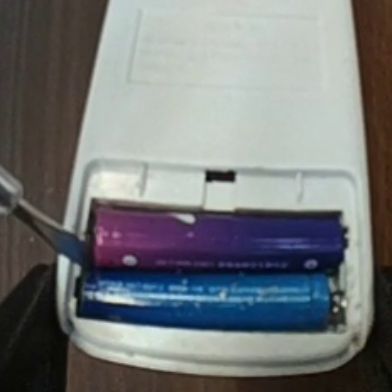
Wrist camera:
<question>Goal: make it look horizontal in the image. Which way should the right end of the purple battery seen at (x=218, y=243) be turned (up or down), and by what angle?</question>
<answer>turn it 2 degrees up</answer>
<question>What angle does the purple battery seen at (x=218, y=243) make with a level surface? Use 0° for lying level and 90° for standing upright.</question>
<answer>36 degrees</answer>
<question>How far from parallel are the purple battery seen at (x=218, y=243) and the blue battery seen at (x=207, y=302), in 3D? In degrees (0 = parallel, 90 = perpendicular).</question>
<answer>2 degrees</answer>
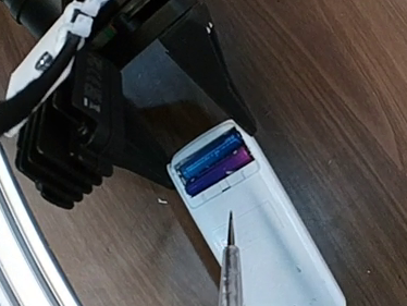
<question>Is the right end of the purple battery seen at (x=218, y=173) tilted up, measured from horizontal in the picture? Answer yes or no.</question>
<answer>yes</answer>
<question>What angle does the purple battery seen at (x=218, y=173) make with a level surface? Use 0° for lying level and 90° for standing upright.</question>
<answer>26 degrees</answer>
